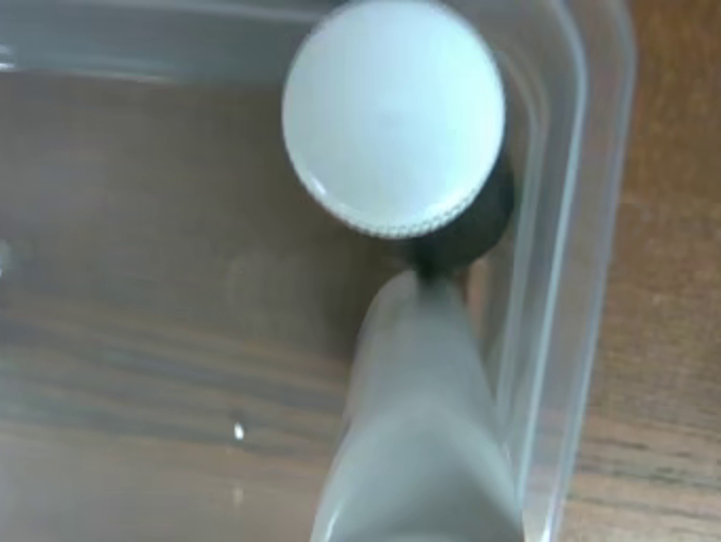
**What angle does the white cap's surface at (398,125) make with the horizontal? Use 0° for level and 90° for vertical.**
8 deg

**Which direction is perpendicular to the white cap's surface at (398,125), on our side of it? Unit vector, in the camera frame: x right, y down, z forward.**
x=-0.01, y=0.20, z=-0.98

